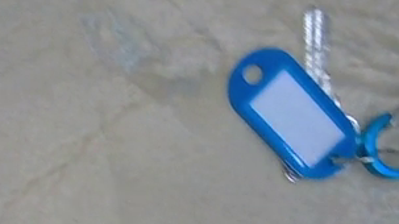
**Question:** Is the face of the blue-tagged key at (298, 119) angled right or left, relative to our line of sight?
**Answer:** right

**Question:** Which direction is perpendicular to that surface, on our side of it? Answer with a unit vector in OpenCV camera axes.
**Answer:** (0.31, -0.08, -0.95)

